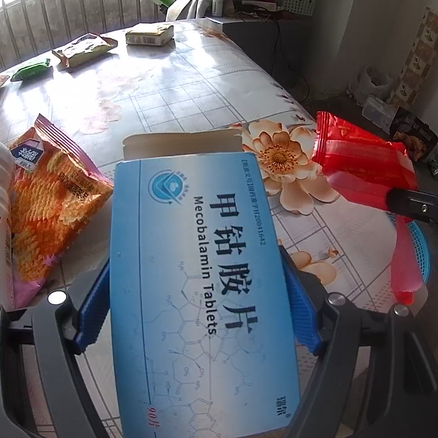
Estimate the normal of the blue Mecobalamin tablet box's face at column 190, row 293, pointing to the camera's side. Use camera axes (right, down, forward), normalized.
x=0.09, y=-0.42, z=-0.90
